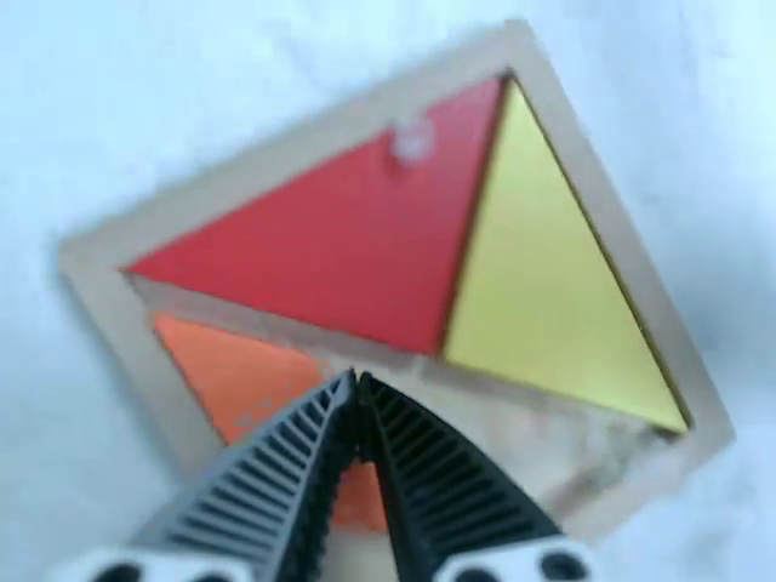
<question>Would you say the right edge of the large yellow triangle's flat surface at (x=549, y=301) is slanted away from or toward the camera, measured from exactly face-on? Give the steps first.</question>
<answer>Normal (right, down, forward): x=0.21, y=-0.02, z=-0.98
Result: away from the camera</answer>
